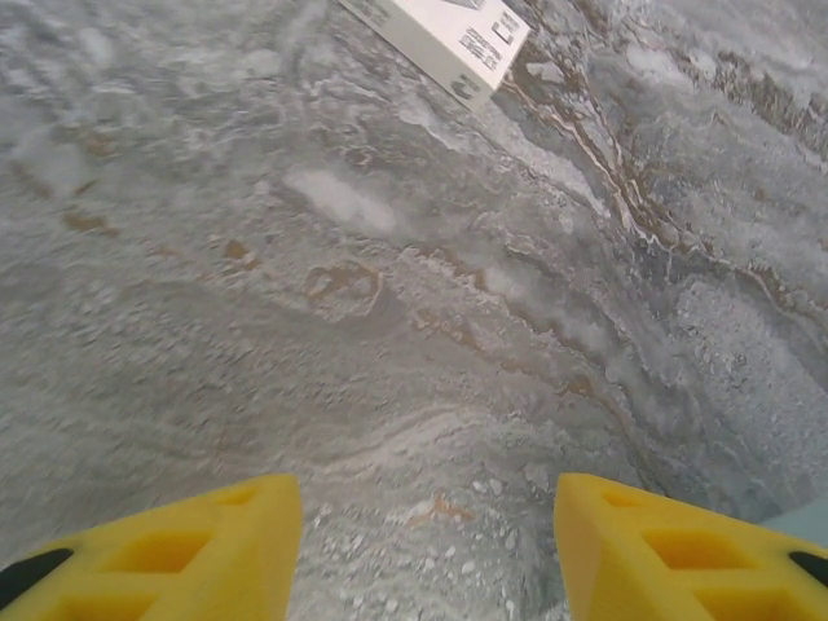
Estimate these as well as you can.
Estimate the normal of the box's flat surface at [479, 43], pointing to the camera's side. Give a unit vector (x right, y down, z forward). [0.40, -0.10, -0.91]
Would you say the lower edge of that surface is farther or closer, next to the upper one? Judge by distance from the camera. closer
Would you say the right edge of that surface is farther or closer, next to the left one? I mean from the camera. farther
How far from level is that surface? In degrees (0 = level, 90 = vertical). 3°
